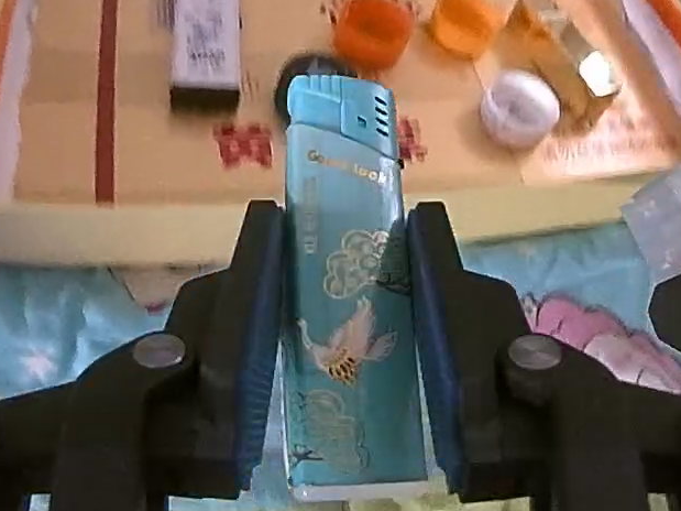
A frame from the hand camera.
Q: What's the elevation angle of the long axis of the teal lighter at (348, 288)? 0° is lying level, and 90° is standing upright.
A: 13 degrees
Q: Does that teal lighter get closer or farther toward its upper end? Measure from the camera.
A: Farther
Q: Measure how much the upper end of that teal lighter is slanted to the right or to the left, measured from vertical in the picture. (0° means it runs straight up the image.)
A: 2 degrees left
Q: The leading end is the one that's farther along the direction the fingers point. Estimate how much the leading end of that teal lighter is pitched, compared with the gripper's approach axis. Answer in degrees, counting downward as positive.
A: -41
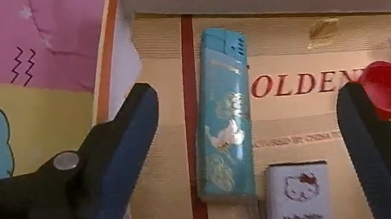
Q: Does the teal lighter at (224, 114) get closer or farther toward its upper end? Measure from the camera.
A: Farther
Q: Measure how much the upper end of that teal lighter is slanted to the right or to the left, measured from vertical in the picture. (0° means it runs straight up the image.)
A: 0 degrees
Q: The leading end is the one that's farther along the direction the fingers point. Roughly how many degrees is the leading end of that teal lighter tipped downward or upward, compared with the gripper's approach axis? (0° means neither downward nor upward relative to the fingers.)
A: 35 degrees up
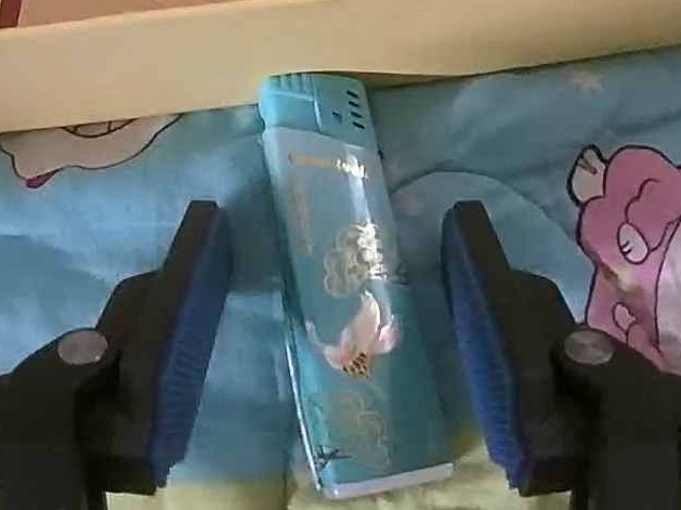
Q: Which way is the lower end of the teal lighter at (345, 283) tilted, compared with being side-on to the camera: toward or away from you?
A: Toward
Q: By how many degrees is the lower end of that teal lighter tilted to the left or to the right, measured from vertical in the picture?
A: 10 degrees right
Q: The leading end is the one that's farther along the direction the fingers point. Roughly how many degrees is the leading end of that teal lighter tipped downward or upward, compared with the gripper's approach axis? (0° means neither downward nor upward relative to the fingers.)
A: 37 degrees up
